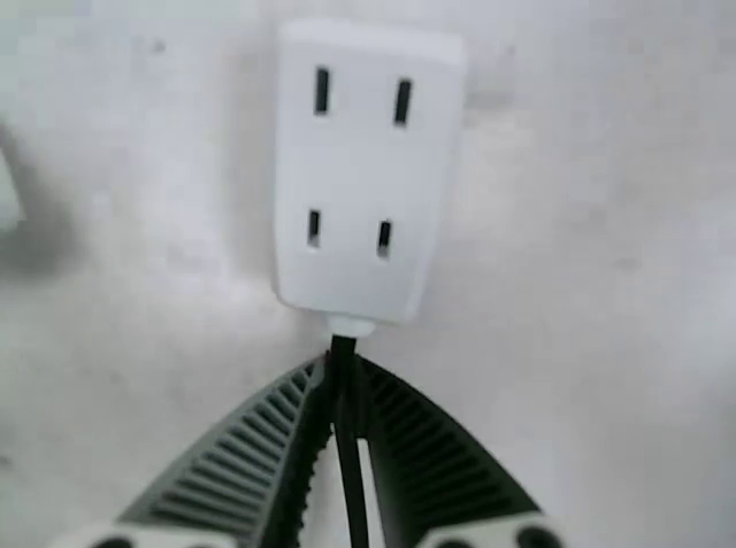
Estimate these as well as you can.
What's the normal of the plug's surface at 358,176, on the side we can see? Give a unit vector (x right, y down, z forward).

[-0.08, 0.51, -0.86]

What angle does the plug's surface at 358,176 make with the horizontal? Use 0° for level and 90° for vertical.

7 deg

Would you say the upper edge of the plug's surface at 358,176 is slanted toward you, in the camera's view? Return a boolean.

true

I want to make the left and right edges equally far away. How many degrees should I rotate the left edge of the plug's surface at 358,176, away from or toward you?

turn it toward me by 6 deg

